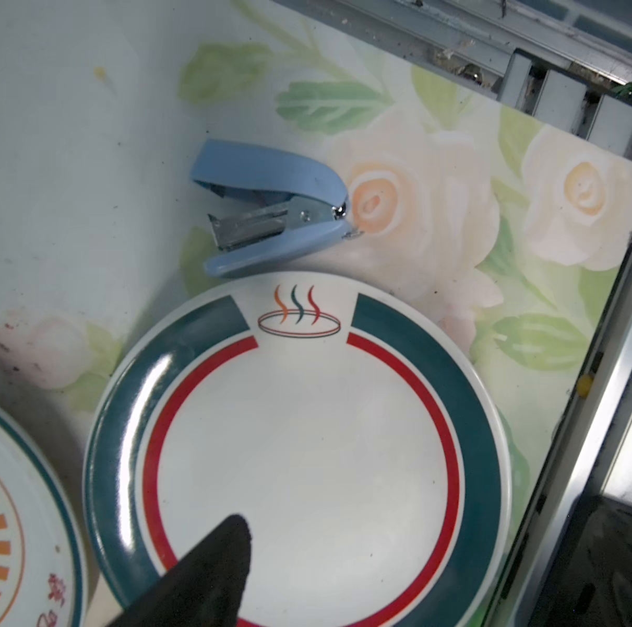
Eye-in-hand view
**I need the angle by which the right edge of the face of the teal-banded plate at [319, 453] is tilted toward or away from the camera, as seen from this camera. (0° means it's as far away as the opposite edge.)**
Toward by 14°

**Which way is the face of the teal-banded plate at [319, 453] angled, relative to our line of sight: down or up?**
Down

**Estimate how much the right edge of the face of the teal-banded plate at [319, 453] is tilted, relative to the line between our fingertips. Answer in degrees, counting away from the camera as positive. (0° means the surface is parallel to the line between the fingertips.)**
1

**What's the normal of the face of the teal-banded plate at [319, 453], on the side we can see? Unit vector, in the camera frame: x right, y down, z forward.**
x=-0.25, y=0.08, z=-0.97

